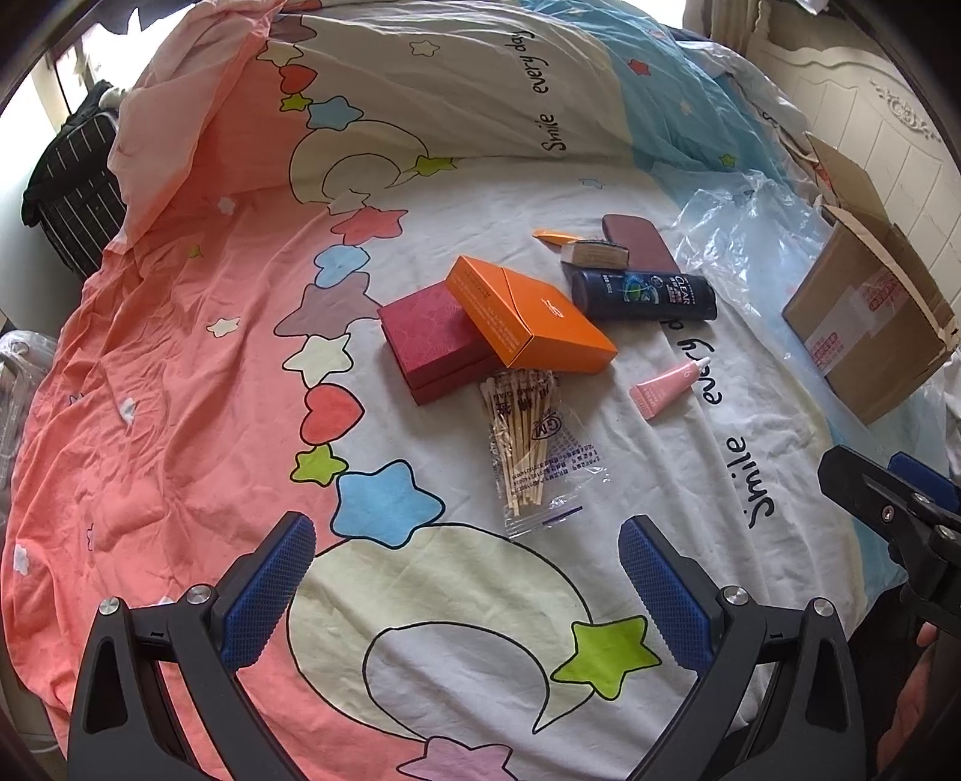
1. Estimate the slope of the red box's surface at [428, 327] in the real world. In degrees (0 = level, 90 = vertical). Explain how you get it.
Normal (right, down, forward): x=-0.11, y=-0.49, z=-0.86
Up: x=0.00, y=-0.51, z=-0.86
Result: 7°
